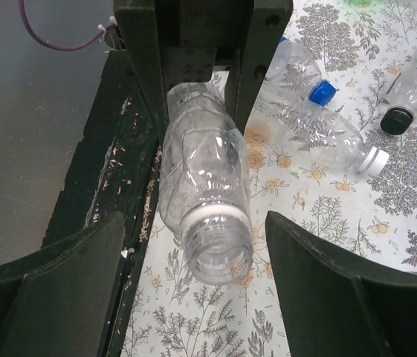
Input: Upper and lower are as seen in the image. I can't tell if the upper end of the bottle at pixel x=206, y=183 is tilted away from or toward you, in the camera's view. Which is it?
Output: Away.
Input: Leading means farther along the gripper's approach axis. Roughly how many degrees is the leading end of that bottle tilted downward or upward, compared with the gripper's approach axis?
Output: 0°.
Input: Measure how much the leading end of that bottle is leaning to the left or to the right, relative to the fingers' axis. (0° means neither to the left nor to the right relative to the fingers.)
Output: 5° left.
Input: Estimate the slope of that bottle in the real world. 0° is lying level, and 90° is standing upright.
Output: 15°.
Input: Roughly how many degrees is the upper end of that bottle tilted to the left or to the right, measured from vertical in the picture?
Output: 7° left.
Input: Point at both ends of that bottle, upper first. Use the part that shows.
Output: x=192, y=81 and x=219, y=285
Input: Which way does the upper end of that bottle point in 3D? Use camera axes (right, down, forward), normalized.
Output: (-0.10, -0.76, 0.65)
